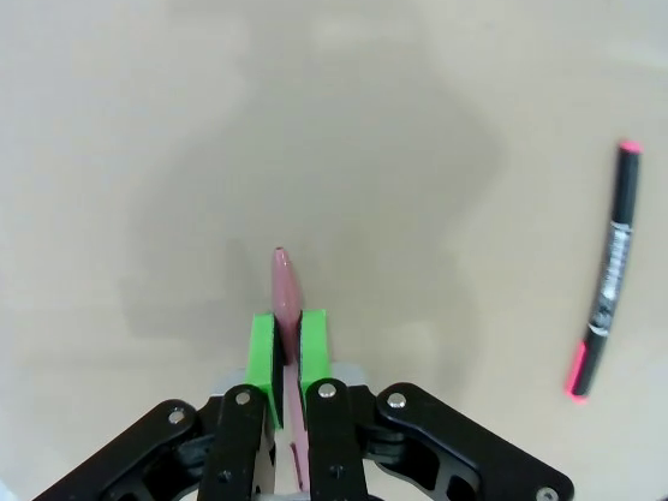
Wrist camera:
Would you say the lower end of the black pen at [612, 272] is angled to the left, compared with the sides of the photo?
Yes

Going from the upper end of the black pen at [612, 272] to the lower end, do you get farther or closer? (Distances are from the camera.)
Farther

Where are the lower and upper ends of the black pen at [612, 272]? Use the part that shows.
[574, 399] and [632, 142]

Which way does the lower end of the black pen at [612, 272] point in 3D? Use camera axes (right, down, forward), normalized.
[0.06, 0.90, 0.43]

